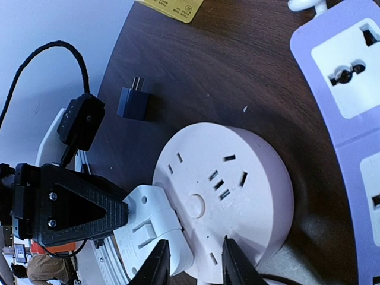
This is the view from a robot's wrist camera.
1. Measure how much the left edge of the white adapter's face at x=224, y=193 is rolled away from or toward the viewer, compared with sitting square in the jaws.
Away by 46 degrees
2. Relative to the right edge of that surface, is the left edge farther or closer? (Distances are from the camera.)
Farther
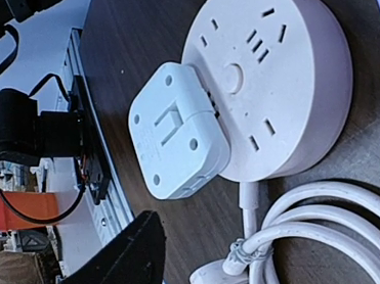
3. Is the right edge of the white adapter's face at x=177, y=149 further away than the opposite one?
No
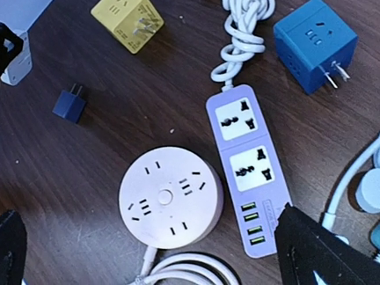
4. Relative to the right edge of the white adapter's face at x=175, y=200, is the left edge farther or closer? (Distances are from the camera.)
Farther
